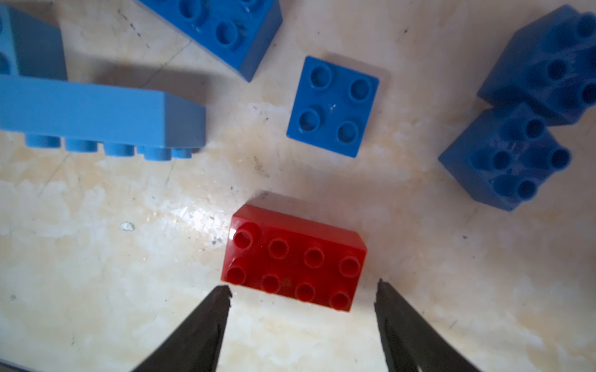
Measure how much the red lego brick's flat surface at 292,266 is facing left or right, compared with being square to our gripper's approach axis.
1 deg right
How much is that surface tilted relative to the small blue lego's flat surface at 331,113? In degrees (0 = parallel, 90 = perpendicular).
3 deg
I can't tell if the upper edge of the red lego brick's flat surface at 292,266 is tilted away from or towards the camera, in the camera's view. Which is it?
Towards
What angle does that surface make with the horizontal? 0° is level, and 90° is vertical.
1 deg
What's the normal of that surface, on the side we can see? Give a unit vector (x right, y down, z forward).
(0.00, 0.15, -0.99)
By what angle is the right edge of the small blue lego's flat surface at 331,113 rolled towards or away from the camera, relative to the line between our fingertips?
1 deg towards
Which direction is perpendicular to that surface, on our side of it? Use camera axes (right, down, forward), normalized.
(-0.04, 0.11, -0.99)
